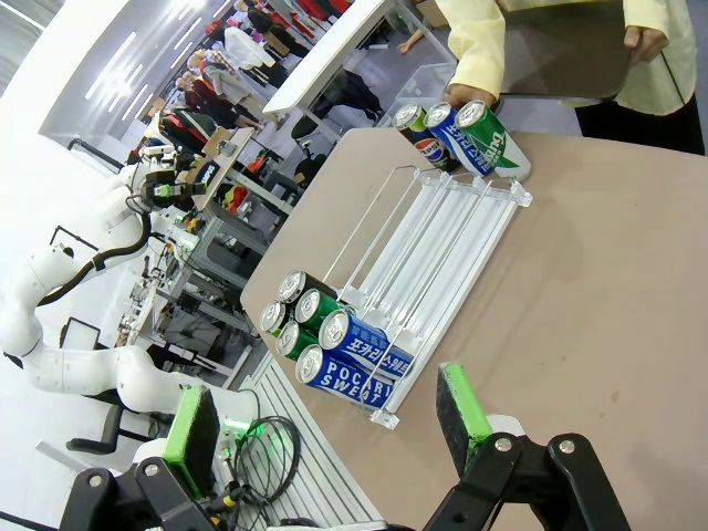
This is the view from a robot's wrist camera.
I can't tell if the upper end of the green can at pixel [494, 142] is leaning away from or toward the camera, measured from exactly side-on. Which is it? Toward
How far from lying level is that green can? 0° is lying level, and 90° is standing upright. 79°
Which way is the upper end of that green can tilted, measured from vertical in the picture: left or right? Left
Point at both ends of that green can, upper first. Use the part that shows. [463, 106] and [523, 179]
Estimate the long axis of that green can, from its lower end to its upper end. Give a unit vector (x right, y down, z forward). [-0.72, -0.57, -0.39]
